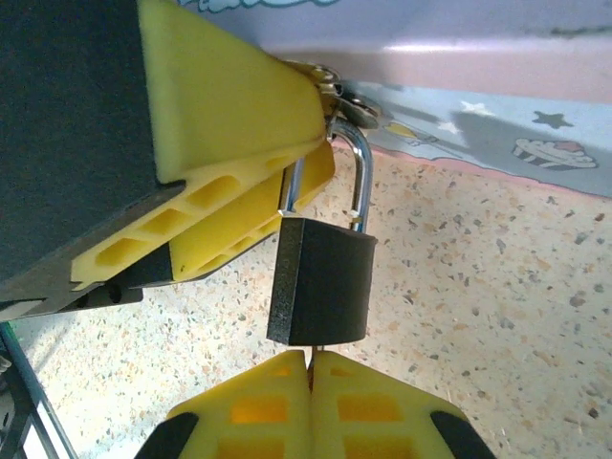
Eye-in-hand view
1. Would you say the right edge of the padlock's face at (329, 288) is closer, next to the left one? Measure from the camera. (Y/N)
N
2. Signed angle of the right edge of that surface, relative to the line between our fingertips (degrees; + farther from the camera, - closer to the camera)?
40
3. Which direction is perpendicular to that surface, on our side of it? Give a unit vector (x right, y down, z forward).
[0.63, -0.01, -0.77]
